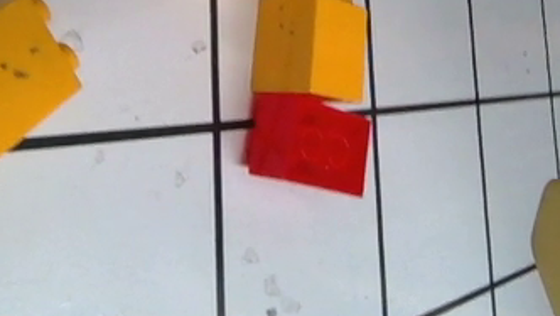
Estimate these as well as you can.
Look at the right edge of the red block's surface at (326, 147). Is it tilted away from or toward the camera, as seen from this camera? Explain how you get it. Normal (right, down, forward): [0.68, 0.14, -0.72]
Result: away
